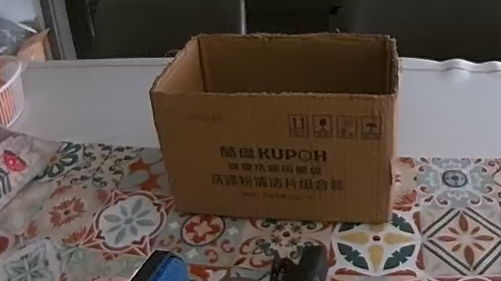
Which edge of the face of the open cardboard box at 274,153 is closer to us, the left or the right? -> the right edge
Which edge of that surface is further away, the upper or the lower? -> the lower edge
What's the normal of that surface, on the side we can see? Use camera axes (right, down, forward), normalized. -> [-0.23, 0.57, -0.79]
